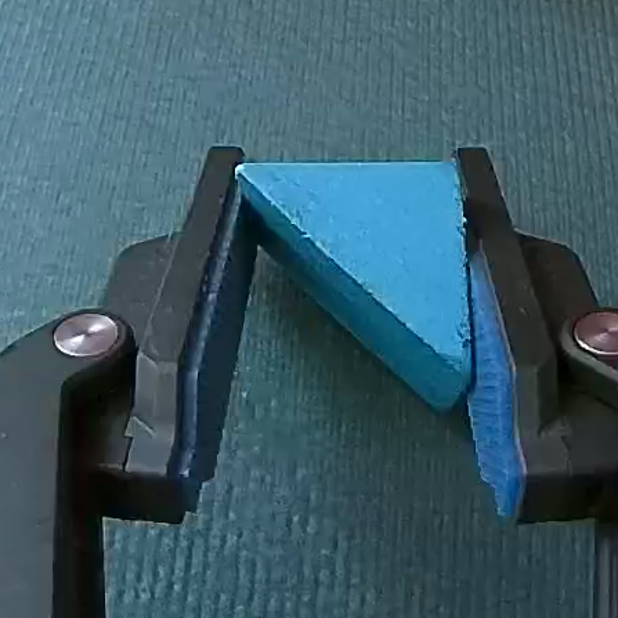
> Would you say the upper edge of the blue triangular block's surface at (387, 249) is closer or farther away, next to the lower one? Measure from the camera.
farther away
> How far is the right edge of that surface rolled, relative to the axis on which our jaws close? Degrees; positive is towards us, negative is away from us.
-2
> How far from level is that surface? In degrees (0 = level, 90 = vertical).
4 degrees
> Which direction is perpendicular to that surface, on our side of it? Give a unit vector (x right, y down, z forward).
[-0.01, -0.29, -0.96]
